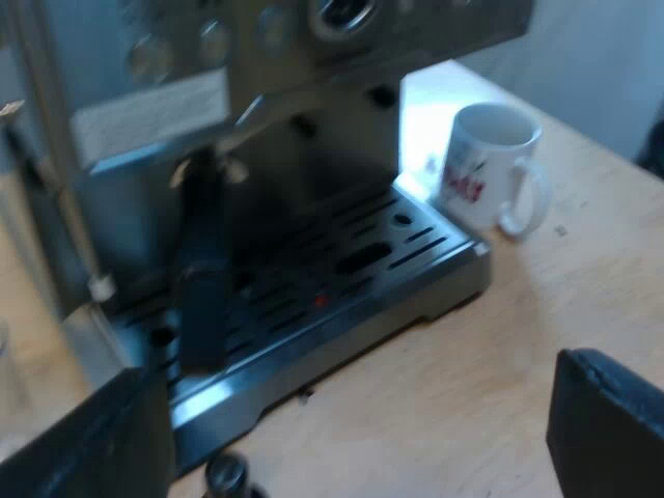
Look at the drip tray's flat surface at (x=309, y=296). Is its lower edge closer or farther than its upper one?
closer

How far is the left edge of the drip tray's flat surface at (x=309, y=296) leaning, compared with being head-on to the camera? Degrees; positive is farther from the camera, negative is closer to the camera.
-1

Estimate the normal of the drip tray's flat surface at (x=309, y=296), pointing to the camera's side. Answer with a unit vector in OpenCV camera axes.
x=0.04, y=-0.73, z=-0.69

